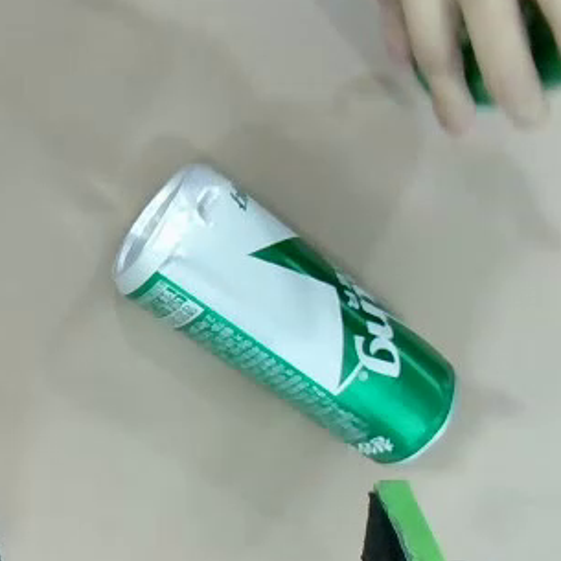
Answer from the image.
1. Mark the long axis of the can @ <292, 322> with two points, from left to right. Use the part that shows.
<144, 207> and <437, 440>
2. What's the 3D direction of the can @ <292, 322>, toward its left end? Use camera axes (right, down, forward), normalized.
[-0.73, -0.59, -0.35]
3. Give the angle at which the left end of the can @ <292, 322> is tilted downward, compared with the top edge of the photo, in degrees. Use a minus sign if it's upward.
-39
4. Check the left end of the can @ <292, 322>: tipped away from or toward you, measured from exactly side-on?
toward me
